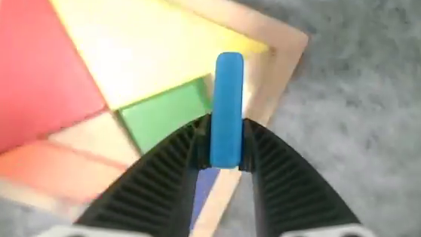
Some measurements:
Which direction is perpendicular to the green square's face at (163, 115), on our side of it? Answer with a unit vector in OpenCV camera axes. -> (-0.06, 0.47, -0.88)
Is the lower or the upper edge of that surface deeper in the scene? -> Lower
